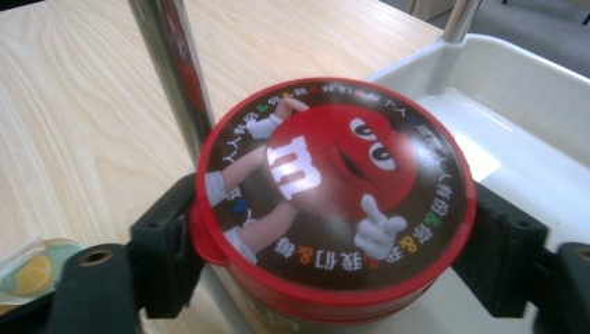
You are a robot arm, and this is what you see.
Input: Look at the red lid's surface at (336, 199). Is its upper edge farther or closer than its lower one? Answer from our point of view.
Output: Farther.
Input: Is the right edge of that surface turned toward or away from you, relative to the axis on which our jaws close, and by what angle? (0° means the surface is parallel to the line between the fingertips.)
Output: Toward me by 1°.
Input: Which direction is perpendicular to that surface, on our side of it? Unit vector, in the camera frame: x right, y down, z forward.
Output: x=0.00, y=-0.58, z=-0.81
